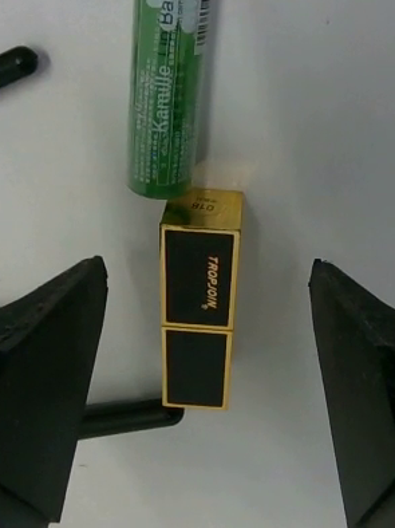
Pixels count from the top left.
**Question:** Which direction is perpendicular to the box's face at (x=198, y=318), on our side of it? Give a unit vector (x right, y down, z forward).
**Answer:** x=-0.13, y=0.57, z=-0.81

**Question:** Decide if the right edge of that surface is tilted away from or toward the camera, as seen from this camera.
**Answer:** toward the camera

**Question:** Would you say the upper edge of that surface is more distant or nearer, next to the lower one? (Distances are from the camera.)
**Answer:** nearer

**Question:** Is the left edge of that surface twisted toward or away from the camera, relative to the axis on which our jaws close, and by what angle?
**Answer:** 5° away from the camera

